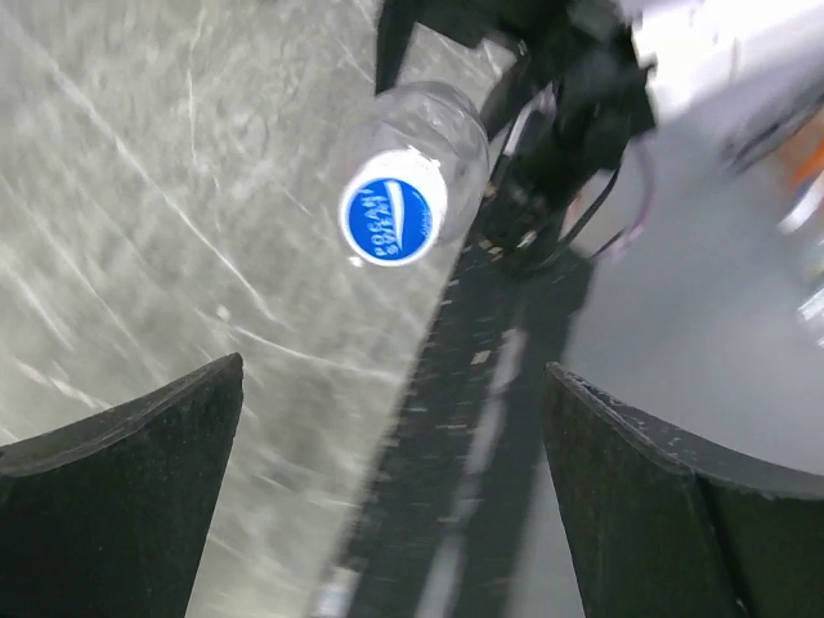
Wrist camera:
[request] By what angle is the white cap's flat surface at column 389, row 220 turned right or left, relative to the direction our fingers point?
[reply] 6 deg left
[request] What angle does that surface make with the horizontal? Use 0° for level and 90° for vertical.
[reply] 58 deg
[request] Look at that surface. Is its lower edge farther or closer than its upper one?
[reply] farther
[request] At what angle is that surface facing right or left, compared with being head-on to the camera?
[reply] 9 deg left
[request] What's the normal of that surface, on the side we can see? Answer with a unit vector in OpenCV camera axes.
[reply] [-0.11, 0.45, -0.89]
